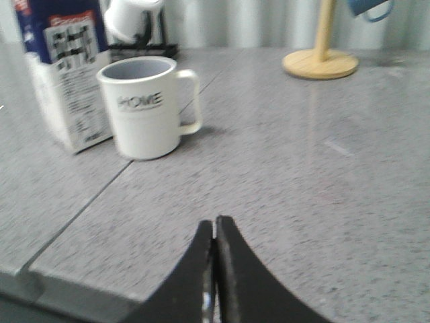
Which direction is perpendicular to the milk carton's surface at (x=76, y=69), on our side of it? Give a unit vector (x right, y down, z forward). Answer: x=0.70, y=0.37, z=-0.61
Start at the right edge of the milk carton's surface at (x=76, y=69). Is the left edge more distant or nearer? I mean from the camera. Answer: nearer
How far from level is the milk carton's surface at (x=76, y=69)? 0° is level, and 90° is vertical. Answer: 89°
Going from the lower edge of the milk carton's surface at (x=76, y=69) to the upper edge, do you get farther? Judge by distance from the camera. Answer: no
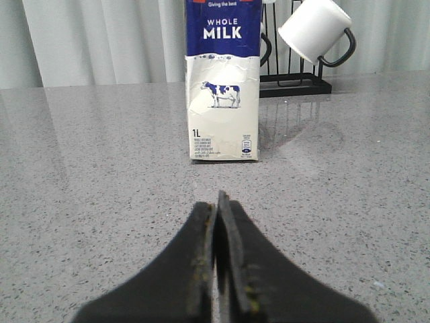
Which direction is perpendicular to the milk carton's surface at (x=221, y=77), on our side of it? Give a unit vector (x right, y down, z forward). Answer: x=-0.08, y=0.40, z=-0.91
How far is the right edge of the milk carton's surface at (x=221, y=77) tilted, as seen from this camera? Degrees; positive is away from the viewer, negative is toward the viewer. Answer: -4
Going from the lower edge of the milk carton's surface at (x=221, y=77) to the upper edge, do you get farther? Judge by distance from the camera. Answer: no
